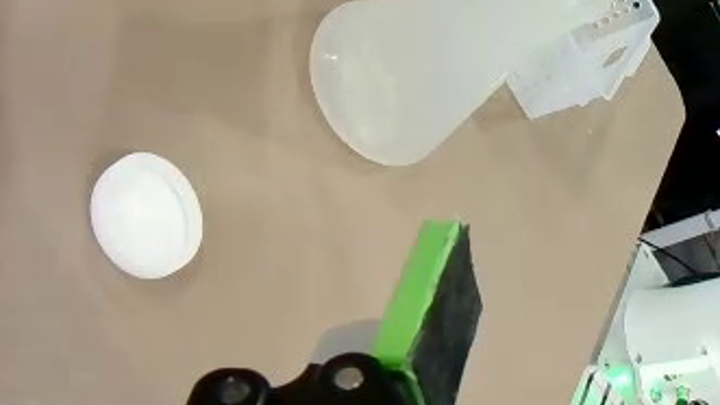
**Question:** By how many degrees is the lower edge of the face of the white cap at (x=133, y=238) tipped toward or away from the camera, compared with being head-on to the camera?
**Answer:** 12 deg toward the camera

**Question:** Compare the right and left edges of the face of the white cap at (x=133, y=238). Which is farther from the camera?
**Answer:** the right edge

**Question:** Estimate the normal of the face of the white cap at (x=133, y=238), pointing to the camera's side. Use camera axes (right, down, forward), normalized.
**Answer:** x=0.68, y=-0.24, z=-0.69

